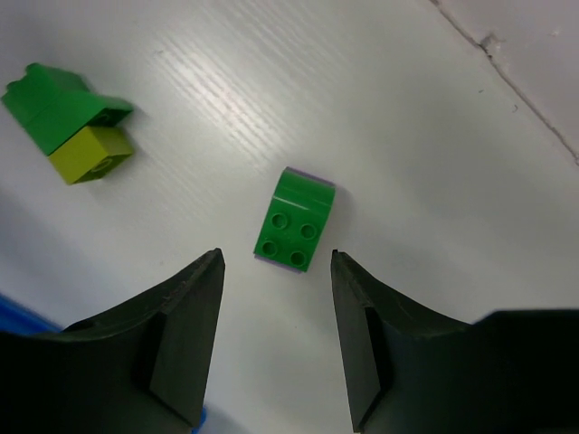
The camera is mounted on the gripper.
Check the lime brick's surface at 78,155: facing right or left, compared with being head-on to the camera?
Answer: Left
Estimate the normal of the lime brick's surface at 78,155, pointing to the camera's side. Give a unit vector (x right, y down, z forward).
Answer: [-0.08, 0.24, -0.97]
